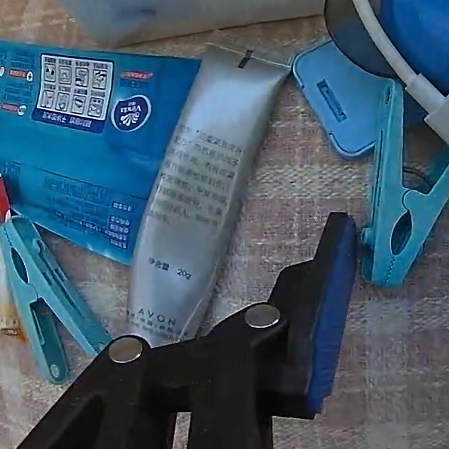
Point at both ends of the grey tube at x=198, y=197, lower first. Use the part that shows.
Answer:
x=155, y=346 and x=254, y=50
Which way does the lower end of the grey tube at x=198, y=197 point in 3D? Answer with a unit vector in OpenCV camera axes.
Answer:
(-0.33, 0.94, 0.11)
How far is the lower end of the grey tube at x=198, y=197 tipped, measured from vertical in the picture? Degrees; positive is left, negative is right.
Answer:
18
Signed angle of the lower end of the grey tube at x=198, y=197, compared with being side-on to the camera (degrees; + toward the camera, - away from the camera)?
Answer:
-5
